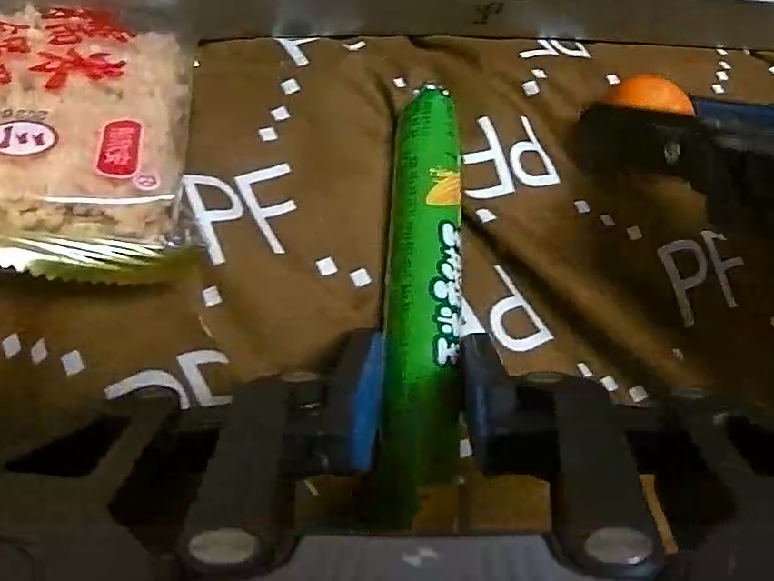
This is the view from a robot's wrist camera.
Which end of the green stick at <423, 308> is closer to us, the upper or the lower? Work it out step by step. Ends: lower <420, 530>; upper <426, 85>
Axis, upper to lower (right, down, forward): [-0.04, 0.87, -0.49]
Result: Lower
